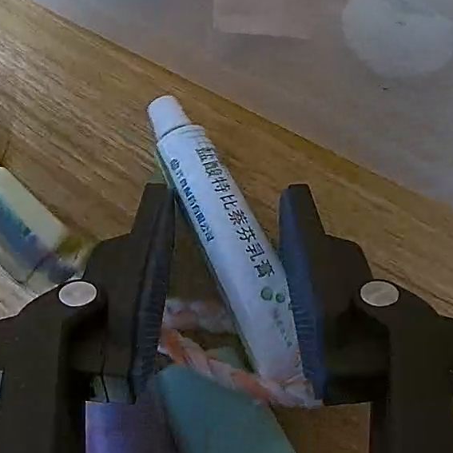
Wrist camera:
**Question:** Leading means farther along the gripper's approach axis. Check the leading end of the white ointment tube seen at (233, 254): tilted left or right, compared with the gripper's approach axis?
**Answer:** left

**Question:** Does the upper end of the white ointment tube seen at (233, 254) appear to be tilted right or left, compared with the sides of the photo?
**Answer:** left

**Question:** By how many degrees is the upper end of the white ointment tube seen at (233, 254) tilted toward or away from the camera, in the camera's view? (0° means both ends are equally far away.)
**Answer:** away by 16°

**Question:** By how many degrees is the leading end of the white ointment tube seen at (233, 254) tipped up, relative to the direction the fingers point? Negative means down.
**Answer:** 39

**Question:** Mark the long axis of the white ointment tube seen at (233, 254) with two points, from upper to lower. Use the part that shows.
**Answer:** (164, 95) and (306, 409)

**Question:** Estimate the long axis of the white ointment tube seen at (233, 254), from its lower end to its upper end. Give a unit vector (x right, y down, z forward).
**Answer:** [-0.39, -0.87, 0.30]

